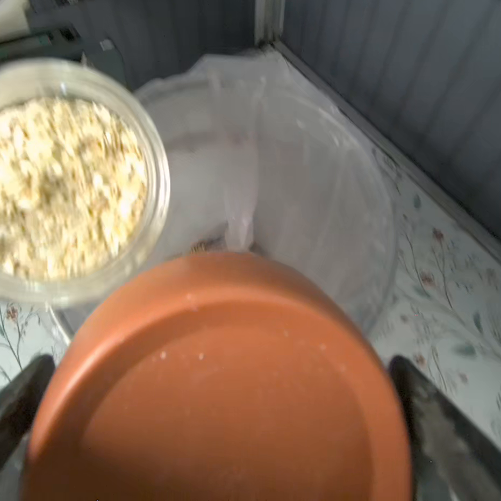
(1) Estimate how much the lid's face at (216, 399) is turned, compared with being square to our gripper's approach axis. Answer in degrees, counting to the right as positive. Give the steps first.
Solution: Normal (right, down, forward): (0.16, 0.27, -0.95)
Fingers: (-0.05, -0.61, 0.79)
Result: 6
